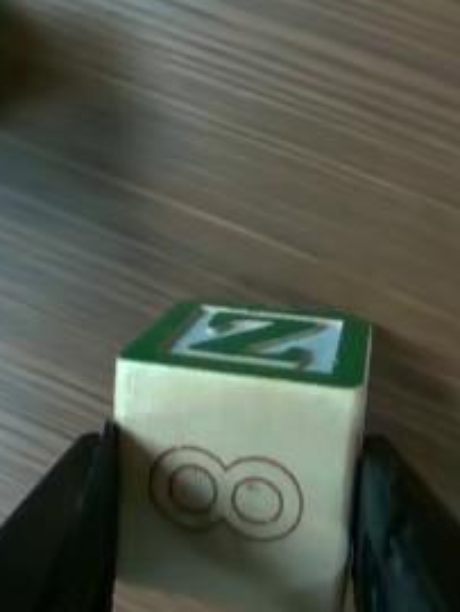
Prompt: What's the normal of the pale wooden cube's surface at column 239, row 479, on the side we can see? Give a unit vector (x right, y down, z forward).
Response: x=-0.19, y=0.22, z=-0.96

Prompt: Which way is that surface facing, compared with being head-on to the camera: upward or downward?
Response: down

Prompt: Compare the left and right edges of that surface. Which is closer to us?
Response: the right edge

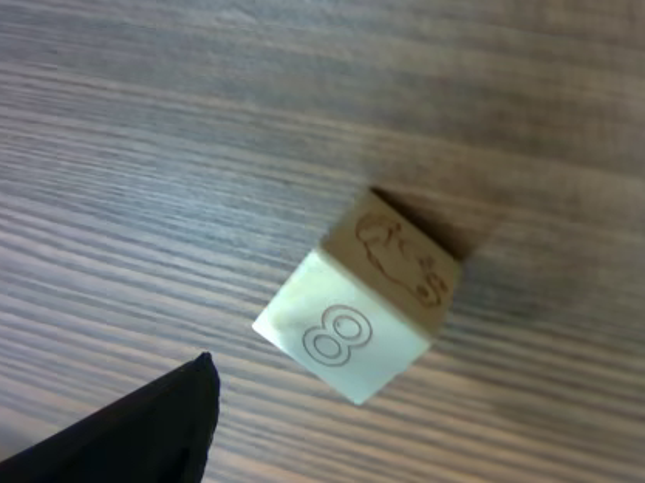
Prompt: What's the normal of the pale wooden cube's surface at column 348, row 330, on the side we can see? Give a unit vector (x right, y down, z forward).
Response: x=-0.43, y=0.46, z=-0.78

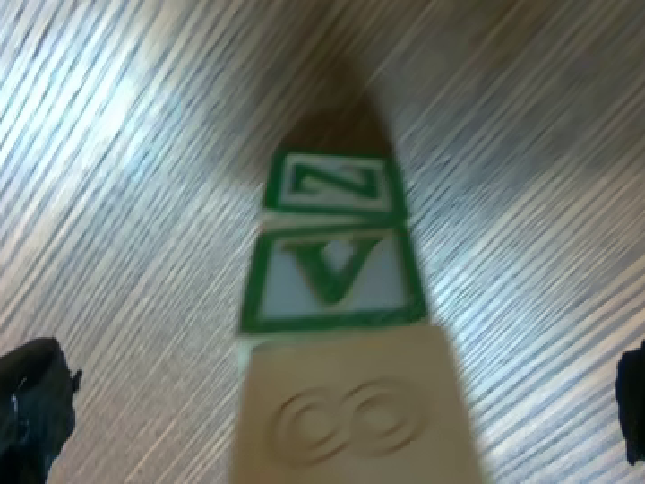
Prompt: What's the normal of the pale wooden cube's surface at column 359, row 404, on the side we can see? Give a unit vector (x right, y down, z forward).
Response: x=-0.19, y=-0.81, z=-0.56

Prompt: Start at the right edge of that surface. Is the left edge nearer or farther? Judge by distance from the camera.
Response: farther

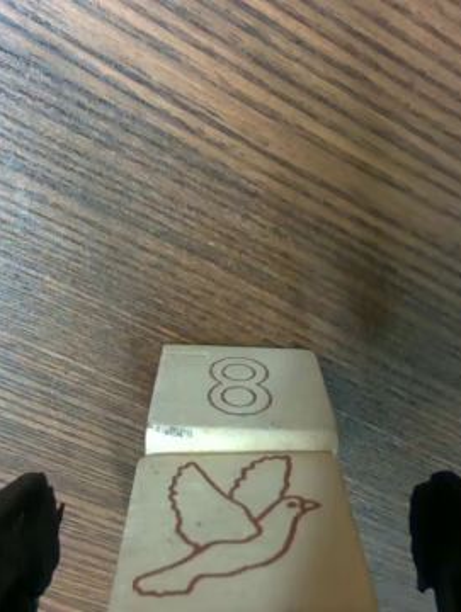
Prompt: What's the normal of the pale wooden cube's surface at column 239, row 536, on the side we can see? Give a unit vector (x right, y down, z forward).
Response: x=0.01, y=-0.91, z=-0.42

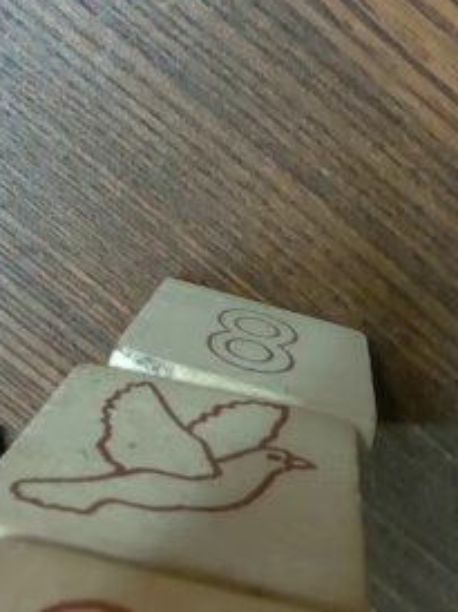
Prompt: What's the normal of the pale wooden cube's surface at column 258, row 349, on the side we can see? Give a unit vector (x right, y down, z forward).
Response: x=0.24, y=-0.91, z=-0.35

